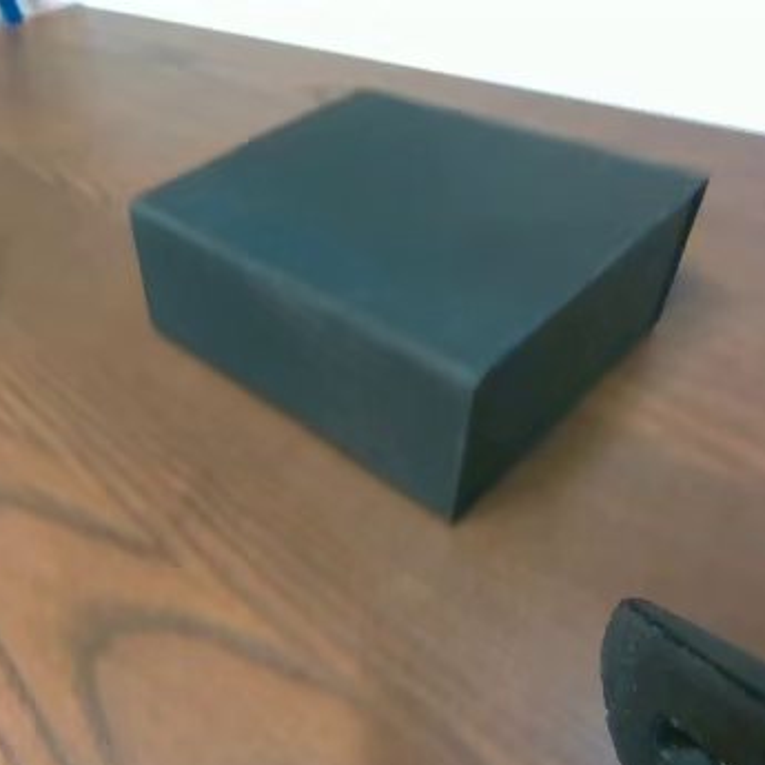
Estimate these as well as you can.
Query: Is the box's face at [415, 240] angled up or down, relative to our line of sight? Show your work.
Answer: Normal (right, down, forward): [0.03, -0.74, -0.67]
Result: Up.
